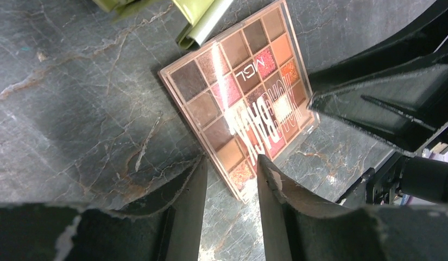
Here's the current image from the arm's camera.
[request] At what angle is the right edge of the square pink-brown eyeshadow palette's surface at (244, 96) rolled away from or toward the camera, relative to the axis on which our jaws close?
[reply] 36 degrees away from the camera.
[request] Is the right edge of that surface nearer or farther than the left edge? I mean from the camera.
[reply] Farther.
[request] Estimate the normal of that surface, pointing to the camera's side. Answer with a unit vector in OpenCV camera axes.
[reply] x=0.55, y=0.16, z=-0.82
